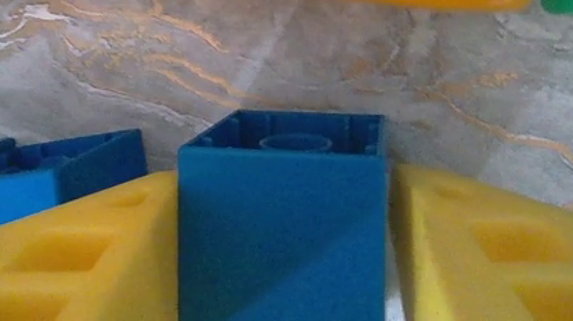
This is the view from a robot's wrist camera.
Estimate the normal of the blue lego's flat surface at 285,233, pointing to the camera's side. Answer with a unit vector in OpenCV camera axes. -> x=-0.12, y=0.30, z=-0.95
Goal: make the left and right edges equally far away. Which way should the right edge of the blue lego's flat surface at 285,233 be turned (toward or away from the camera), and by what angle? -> Turn it 8 degrees away from the camera
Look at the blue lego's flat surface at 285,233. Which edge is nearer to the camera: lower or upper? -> The upper edge
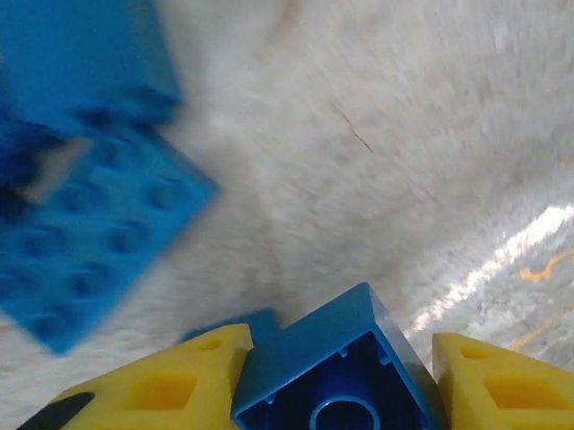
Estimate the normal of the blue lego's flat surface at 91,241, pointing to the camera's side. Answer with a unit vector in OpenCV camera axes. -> x=-0.10, y=0.11, z=-0.99
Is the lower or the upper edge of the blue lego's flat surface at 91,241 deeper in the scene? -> The lower edge
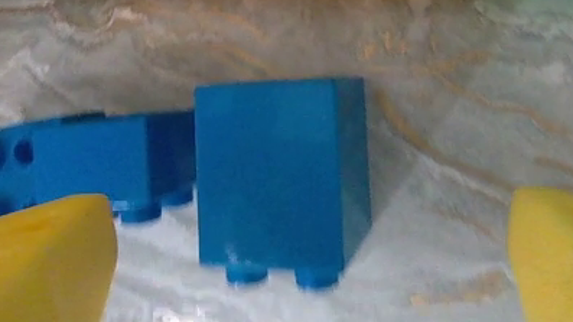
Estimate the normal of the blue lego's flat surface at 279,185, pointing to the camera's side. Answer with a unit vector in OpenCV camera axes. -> x=-0.30, y=0.16, z=-0.94
